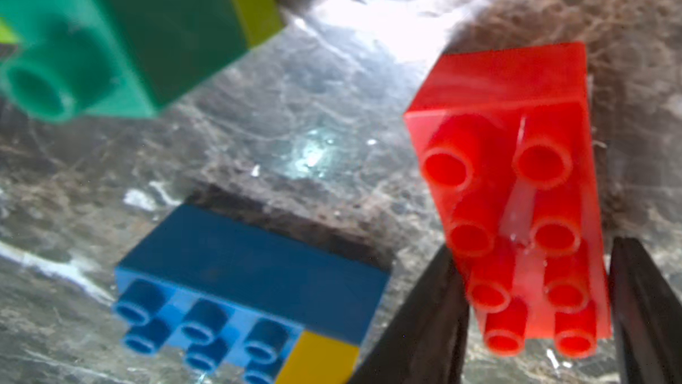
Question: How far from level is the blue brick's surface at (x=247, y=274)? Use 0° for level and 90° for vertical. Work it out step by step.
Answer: Normal (right, down, forward): x=0.04, y=-0.59, z=-0.80
Up: x=-0.43, y=0.70, z=-0.56
Result: 89 deg.

